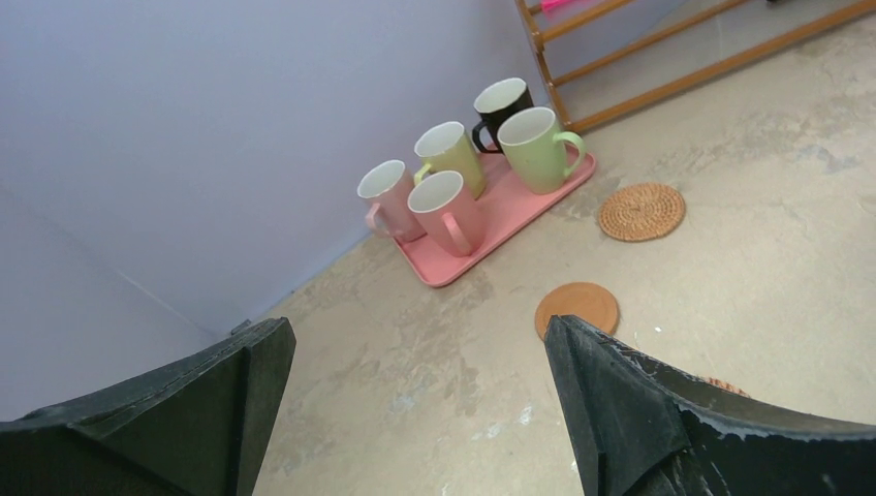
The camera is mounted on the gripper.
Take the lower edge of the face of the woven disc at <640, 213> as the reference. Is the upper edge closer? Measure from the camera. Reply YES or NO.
NO

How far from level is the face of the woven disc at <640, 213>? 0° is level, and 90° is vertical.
1 degree

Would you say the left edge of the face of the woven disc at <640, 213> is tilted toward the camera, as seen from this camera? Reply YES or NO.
NO

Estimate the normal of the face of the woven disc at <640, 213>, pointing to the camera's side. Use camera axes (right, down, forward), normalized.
[-0.46, -0.65, -0.61]

